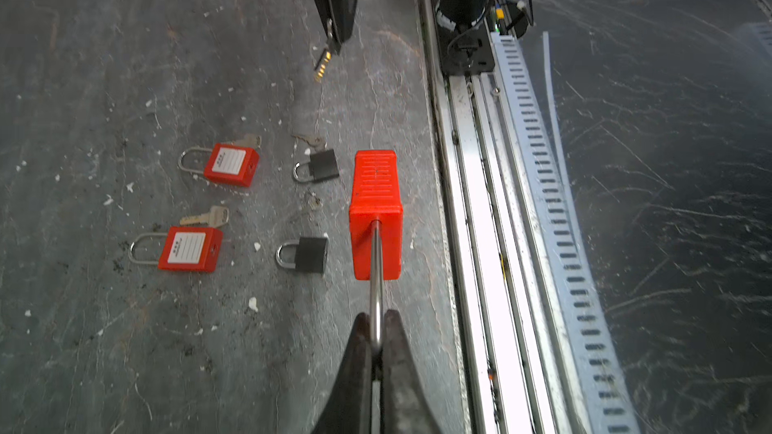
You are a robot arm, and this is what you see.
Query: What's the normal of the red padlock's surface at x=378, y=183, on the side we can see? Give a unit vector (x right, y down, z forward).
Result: (-0.01, -0.76, -0.65)
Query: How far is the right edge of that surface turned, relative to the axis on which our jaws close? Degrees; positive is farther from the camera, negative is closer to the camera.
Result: -2
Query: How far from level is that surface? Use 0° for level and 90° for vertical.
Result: 33 degrees
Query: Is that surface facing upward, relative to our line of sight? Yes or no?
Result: yes
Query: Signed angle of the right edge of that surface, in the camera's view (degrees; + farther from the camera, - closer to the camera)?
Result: -3
